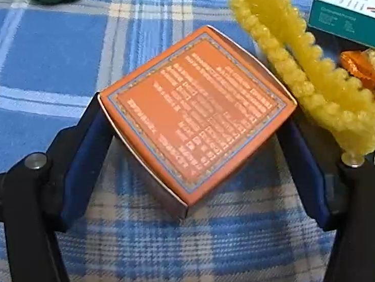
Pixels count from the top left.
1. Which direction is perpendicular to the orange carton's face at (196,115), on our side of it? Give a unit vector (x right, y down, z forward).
x=0.03, y=-0.30, z=-0.95
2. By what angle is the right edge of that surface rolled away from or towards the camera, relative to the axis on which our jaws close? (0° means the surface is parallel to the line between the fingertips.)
Away from the camera by 3 deg
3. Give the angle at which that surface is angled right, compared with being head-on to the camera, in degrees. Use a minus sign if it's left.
3
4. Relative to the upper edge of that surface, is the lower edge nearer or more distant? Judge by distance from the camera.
Nearer
